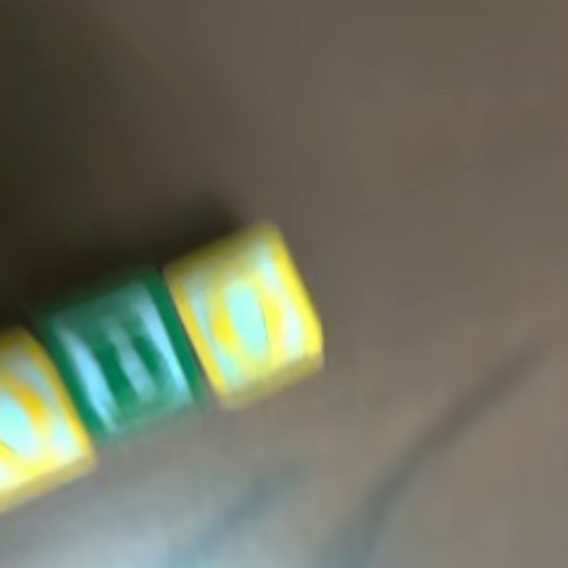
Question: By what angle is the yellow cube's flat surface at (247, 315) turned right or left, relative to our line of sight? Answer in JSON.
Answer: {"direction": "right", "degrees": 12}

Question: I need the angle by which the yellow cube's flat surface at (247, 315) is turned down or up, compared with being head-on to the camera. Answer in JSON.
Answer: {"direction": "up", "degrees": 3}

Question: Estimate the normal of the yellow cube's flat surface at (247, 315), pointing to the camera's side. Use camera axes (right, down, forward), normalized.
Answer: [0.26, -0.09, -0.96]

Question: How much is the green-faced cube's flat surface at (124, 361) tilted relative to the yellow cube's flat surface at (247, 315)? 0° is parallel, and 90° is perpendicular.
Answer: 1 degree

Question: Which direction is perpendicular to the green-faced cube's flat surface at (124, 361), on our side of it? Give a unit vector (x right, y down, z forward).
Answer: [0.25, -0.10, -0.96]

